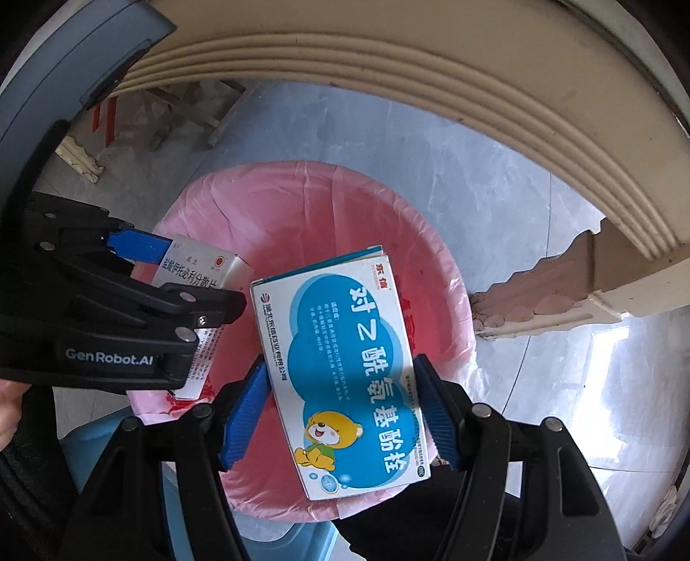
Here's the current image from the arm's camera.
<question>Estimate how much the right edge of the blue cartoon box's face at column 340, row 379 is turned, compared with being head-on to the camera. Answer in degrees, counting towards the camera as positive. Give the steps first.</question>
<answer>Normal (right, down, forward): (-0.02, -0.13, -0.99)
Result: 2</answer>
